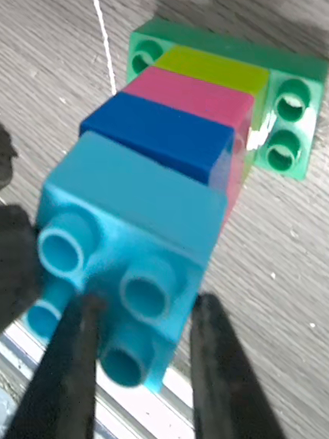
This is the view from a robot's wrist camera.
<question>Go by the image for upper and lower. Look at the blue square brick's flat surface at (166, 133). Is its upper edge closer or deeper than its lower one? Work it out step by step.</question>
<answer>Normal (right, down, forward): x=0.11, y=-0.78, z=-0.62
Result: Deeper</answer>
